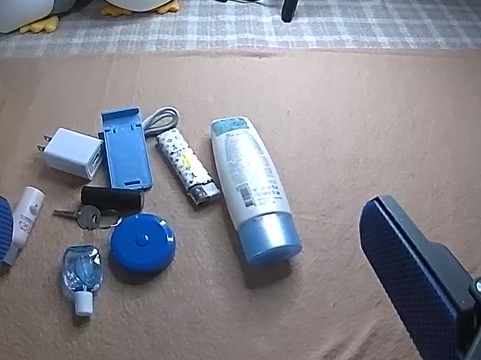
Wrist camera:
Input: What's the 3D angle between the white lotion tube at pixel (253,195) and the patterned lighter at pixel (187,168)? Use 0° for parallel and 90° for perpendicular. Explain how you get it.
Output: Ends: upper (227,115); lower (277,274)
Axis, lower to upper (right, down, forward): x=-0.24, y=-0.80, z=0.54
Other ends: upper (164,131); lower (210,204)
Other axis, lower to upper: x=-0.52, y=-0.73, z=0.44
Result: 18°
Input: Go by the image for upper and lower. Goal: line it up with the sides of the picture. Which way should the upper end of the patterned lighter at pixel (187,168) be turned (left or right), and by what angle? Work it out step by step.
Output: Ends: upper (164,131); lower (210,204)
Result: turn it right by 32°
